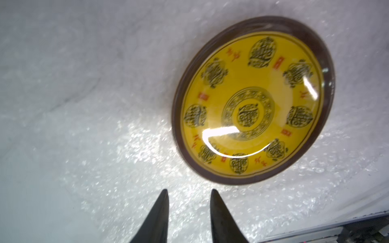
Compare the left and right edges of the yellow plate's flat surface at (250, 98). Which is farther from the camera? Right.
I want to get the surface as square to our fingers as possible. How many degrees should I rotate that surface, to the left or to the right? Turn it left by 5°.
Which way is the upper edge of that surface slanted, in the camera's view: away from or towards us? Towards.
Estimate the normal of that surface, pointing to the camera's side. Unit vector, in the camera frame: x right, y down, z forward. x=0.09, y=0.40, z=-0.91
